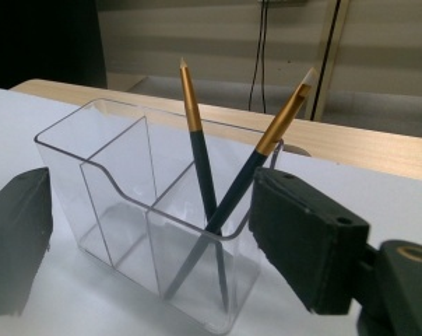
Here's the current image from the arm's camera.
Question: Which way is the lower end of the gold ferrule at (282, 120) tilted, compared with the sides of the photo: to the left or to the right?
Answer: left

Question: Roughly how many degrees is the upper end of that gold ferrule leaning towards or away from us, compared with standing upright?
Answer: away by 31 degrees

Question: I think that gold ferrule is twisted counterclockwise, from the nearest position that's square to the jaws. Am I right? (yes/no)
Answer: no

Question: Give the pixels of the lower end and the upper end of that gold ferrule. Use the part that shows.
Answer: (260, 152) and (307, 85)

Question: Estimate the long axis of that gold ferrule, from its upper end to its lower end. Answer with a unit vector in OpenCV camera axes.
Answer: [-0.52, 0.83, 0.20]

